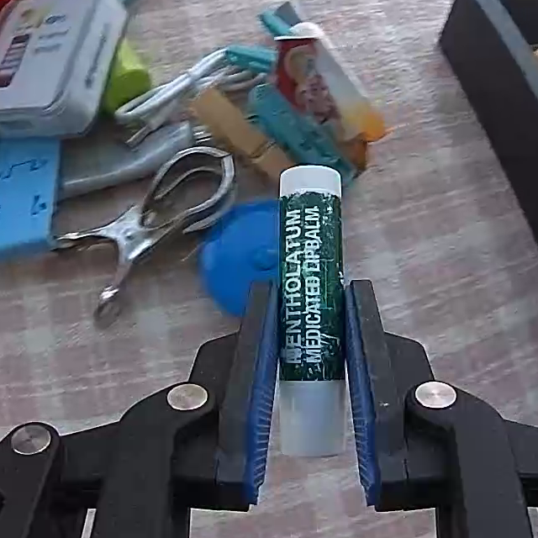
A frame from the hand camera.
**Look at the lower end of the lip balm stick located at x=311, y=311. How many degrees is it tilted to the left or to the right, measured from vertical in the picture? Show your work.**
Ends: lower x=315, y=458; upper x=308, y=164
Result: 1° to the right.

